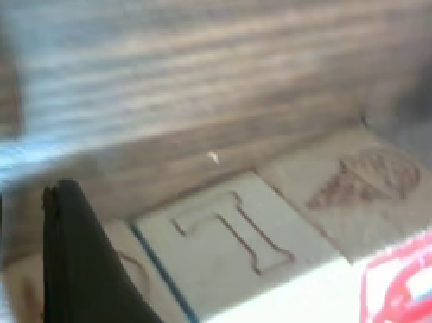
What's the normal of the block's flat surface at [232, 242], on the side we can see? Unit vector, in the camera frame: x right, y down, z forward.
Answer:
(-0.01, -0.70, -0.71)
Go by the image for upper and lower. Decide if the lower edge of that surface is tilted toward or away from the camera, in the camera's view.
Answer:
Toward the camera.
